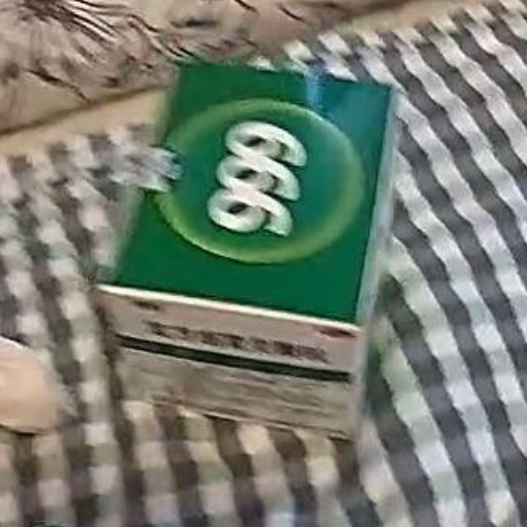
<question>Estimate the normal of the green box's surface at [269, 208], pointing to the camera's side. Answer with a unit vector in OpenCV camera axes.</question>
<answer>(-0.06, -0.54, -0.84)</answer>
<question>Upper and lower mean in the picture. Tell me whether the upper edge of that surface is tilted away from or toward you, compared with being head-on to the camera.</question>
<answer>away</answer>
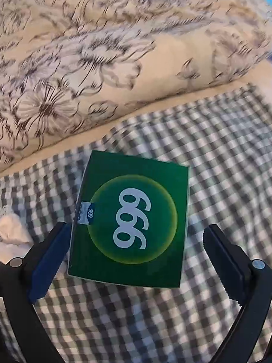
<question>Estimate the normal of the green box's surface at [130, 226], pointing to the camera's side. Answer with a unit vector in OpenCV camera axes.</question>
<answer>(0.04, -0.32, -0.95)</answer>
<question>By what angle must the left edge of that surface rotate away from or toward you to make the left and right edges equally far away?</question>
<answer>turn it away from me by 1 degree</answer>
